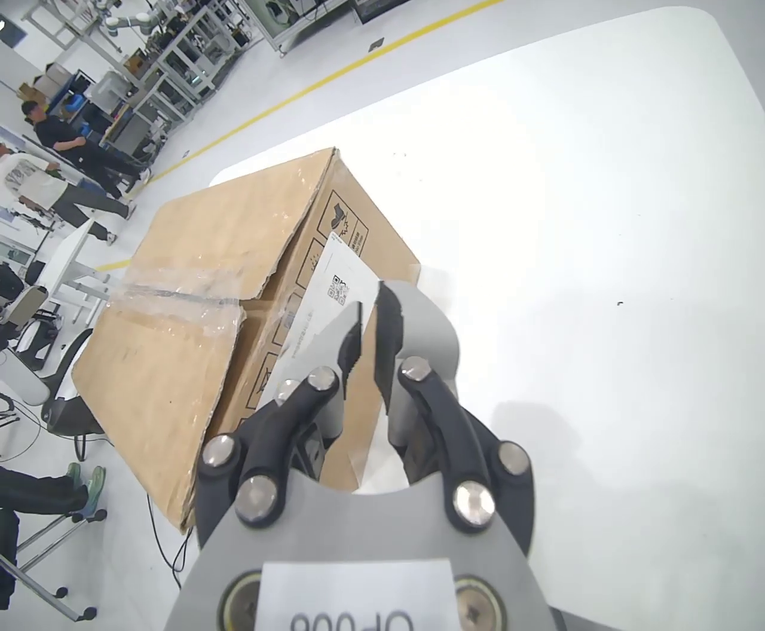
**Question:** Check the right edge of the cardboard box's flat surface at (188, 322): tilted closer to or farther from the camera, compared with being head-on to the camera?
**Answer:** closer to the camera

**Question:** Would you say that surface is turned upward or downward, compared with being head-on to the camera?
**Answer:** upward

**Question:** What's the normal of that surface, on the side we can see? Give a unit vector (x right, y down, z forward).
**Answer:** (-0.47, -0.33, -0.82)

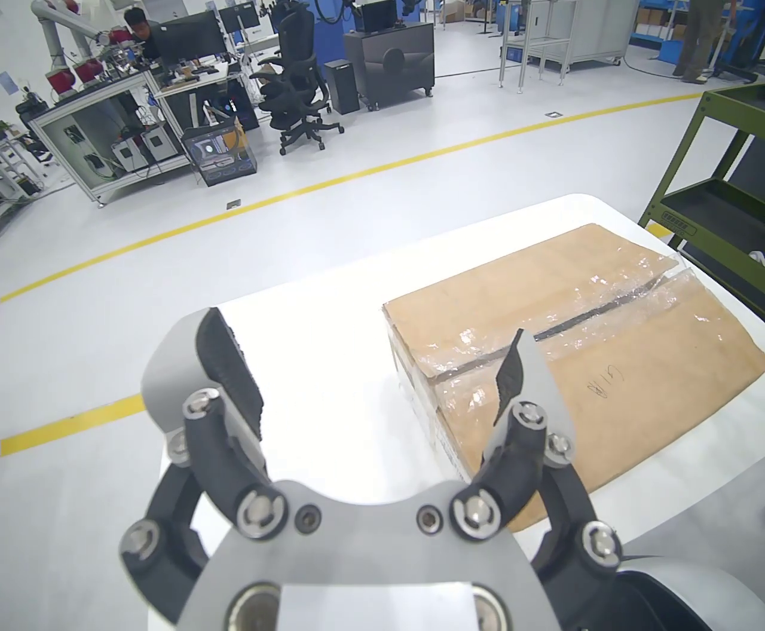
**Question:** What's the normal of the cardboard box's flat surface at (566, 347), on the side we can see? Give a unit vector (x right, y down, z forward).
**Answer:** (-0.16, -0.63, -0.76)

